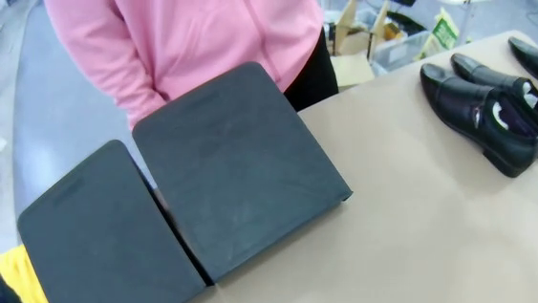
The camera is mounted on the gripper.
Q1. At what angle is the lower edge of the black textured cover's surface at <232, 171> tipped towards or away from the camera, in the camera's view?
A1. 20° towards

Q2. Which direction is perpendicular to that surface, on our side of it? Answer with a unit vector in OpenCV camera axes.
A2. x=0.00, y=-0.39, z=-0.92

